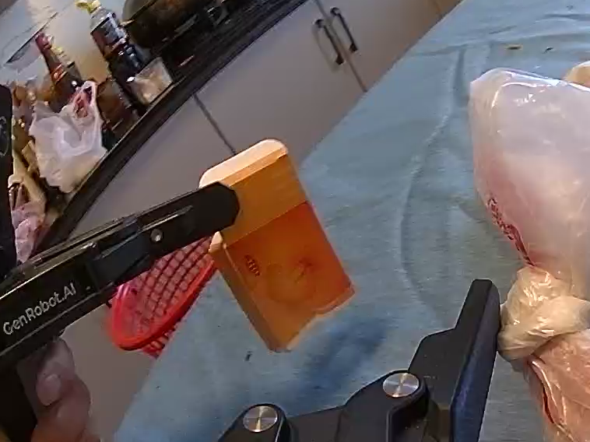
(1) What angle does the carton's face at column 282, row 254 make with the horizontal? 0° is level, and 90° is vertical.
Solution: 83 degrees
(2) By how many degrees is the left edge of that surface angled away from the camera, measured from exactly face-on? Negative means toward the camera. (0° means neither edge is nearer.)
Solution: -12
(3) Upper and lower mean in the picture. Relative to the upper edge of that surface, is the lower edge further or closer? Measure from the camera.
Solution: further
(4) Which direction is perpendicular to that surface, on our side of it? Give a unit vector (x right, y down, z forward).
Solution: (0.21, 0.29, -0.93)
